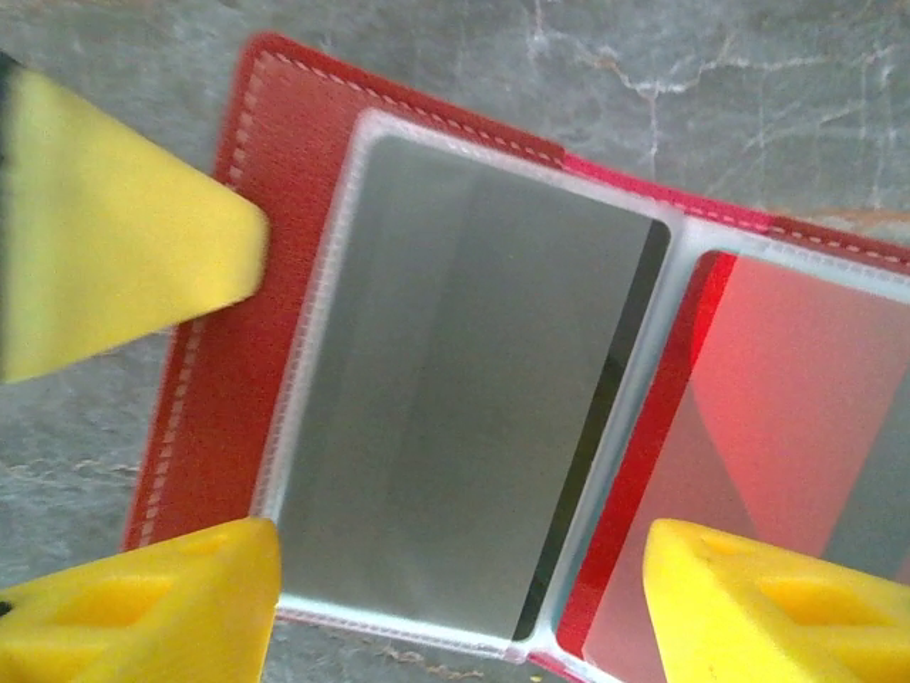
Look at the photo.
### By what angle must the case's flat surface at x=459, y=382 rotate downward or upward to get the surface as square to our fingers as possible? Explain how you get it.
Normal (right, down, forward): [-0.01, 0.17, -0.98]
Fingers: [0.01, -0.44, 0.90]
Result: Turn it down by 16°

